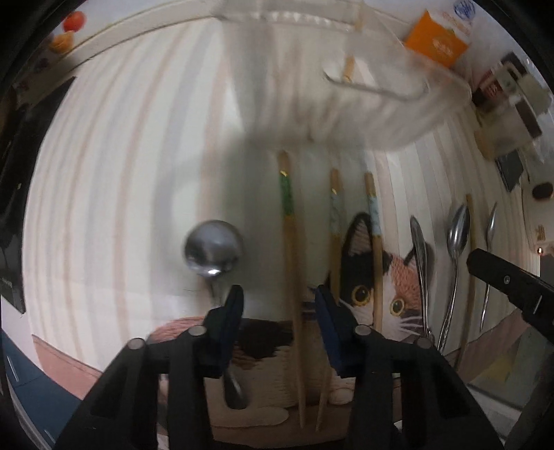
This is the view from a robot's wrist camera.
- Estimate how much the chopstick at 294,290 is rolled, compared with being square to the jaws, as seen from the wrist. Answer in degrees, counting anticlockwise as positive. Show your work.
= Ends: upper 282,150; lower 302,427
Axis, lower to upper (right, down, forward): (-0.08, -0.98, 0.16)
Fingers: (0.00, -0.22, 0.97)
Result: 5
